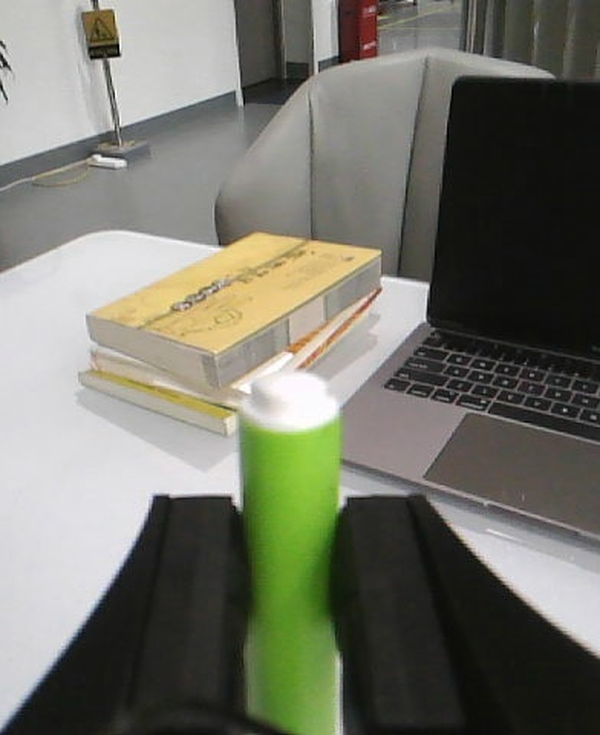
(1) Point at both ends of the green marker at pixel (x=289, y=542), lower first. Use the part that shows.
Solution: (x=294, y=734) and (x=284, y=372)
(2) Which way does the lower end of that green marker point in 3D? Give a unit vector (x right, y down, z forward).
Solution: x=0.02, y=0.95, z=0.32
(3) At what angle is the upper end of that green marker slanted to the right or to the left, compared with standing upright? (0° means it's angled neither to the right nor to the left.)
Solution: Right by 3°
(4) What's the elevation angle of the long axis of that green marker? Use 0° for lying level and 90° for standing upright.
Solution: 78°
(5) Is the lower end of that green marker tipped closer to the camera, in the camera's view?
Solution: No
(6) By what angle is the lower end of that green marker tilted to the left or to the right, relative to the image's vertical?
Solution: Right by 2°
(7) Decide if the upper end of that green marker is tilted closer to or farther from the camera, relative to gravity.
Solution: Farther
